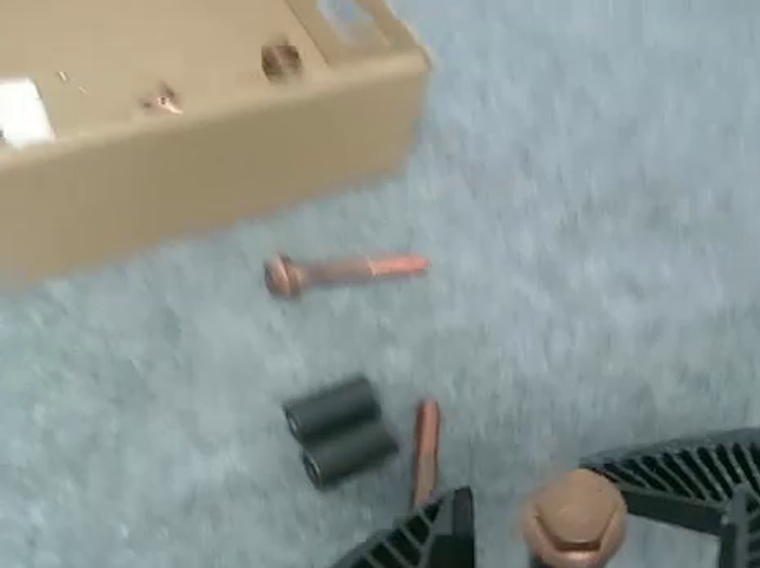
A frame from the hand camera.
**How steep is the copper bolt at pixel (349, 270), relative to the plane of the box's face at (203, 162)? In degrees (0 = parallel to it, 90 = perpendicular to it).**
11°.

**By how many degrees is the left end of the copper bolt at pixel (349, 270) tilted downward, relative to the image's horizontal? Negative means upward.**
6

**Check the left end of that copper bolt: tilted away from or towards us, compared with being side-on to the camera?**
Towards us.

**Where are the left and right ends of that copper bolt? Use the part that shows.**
(265, 279) and (429, 262)

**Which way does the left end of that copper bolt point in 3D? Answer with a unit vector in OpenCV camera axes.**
x=-0.92, y=0.12, z=-0.37

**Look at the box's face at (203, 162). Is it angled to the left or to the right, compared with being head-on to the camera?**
To the right.

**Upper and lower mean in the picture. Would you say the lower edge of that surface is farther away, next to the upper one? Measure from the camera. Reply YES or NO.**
YES

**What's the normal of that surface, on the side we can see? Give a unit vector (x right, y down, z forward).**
x=0.49, y=0.74, z=-0.45

